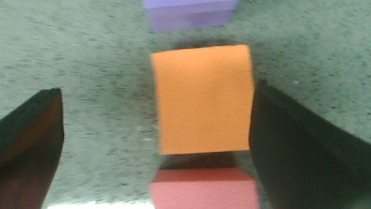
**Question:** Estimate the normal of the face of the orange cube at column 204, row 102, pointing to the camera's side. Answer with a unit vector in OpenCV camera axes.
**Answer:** [0.01, -0.05, -1.00]

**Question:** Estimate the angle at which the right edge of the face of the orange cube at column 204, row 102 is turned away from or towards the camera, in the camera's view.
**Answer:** Away from the camera by 3 deg

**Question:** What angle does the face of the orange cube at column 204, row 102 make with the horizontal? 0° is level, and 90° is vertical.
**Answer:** 1 deg

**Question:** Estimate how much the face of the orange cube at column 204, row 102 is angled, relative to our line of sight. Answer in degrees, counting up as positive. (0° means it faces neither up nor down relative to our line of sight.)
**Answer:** 3

